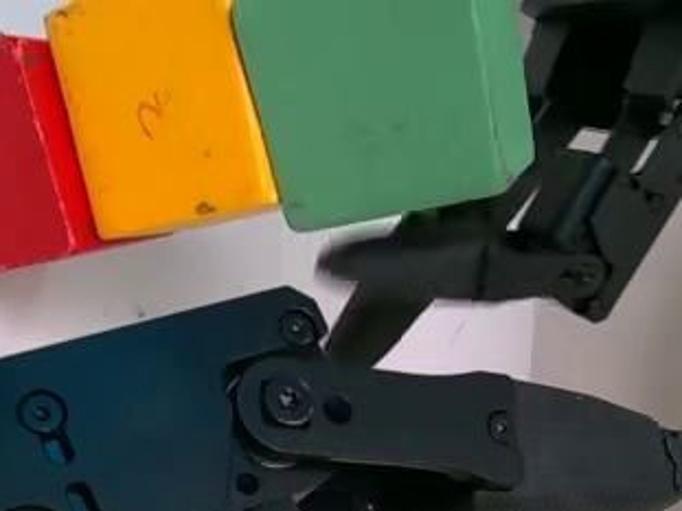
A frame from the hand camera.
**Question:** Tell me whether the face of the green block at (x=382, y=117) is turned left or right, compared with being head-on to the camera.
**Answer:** left

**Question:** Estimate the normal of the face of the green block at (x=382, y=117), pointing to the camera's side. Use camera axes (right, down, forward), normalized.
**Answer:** (-0.32, 0.25, -0.92)

